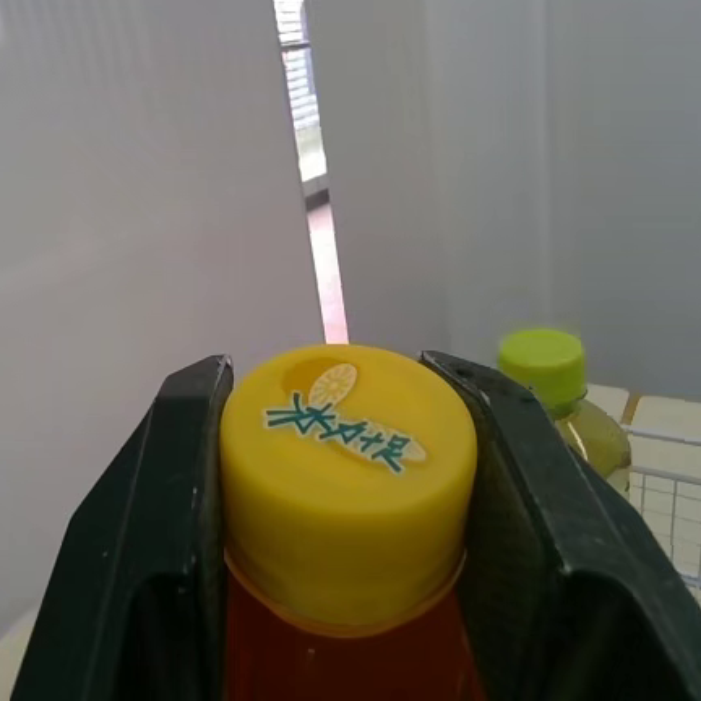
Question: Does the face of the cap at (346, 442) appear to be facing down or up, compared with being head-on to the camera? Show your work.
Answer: Normal (right, down, forward): (0.05, -0.82, -0.57)
Result: Up.

